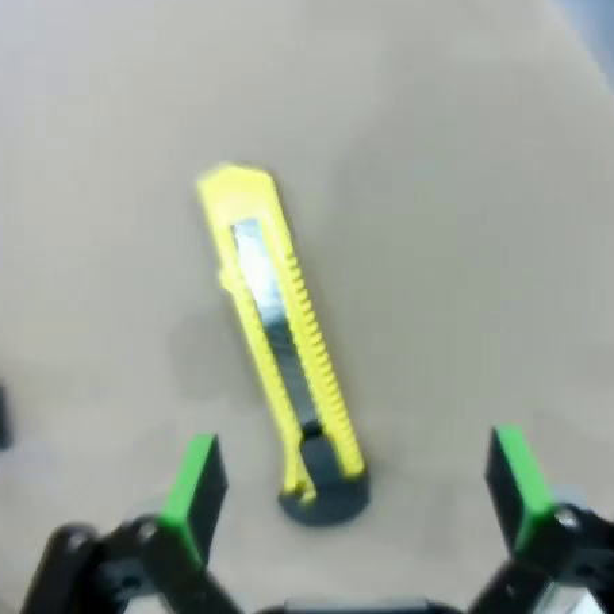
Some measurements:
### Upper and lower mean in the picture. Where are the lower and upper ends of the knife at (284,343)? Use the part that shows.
(342,523) and (233,161)

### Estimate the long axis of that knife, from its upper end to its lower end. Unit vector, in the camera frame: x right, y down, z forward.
x=0.25, y=0.93, z=0.28

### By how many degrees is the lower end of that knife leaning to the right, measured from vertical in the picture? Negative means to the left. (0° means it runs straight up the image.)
17

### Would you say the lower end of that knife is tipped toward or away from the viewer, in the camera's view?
Away

